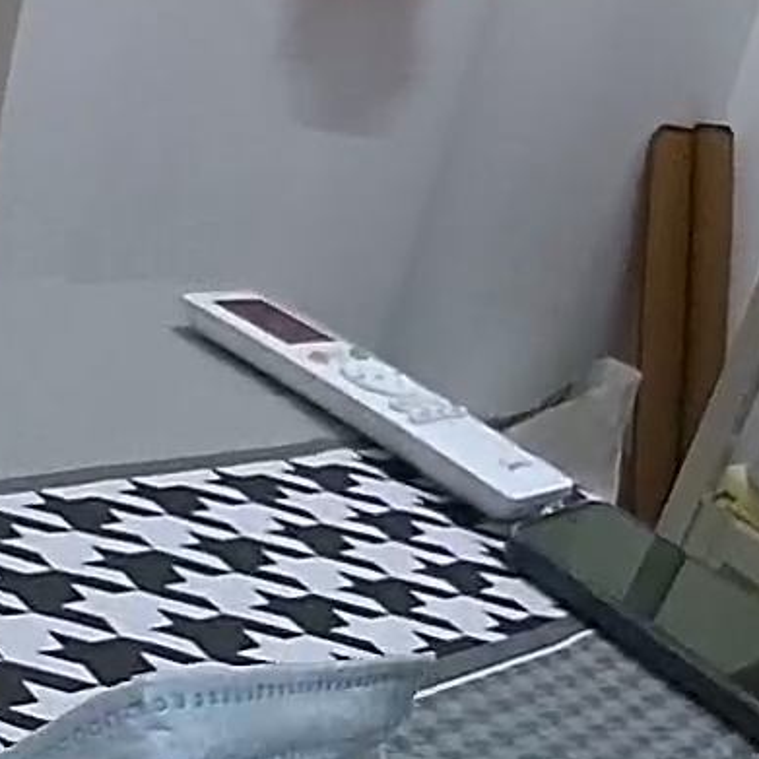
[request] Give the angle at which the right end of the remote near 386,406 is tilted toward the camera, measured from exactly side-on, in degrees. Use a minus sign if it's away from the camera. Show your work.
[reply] Ends: right 579,530; left 188,288
Axis, left to right (right, down, forward): x=0.73, y=0.43, z=-0.53
Result: 33
